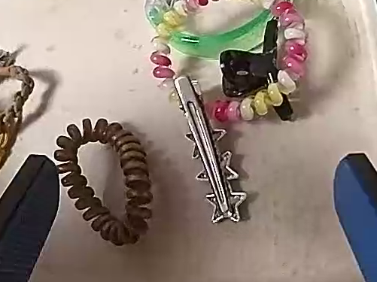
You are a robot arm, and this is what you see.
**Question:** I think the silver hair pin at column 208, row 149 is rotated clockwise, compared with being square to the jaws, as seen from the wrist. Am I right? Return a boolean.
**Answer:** False

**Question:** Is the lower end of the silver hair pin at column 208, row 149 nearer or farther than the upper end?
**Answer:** Nearer.

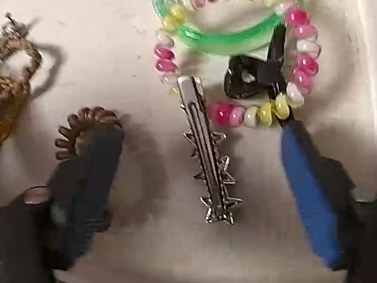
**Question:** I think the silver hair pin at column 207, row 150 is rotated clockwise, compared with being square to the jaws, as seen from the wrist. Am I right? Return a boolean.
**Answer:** False

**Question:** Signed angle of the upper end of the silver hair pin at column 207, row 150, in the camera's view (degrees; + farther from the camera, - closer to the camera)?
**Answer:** -4

